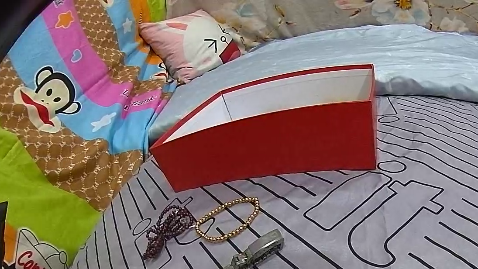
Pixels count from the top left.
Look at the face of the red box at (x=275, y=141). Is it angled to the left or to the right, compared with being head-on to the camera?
to the left
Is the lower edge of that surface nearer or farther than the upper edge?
farther
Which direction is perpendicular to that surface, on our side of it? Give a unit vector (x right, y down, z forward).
[-0.36, 0.48, -0.80]
